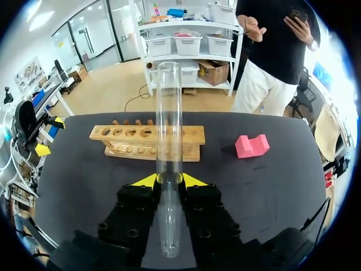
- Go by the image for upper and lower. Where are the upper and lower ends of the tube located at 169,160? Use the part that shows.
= 169,61 and 171,257
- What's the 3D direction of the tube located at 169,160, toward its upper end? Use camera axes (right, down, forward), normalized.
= [-0.02, -0.99, 0.11]
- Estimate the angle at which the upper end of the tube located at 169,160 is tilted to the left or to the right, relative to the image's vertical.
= to the left by 1 degree
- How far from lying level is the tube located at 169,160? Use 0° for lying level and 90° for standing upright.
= 28 degrees
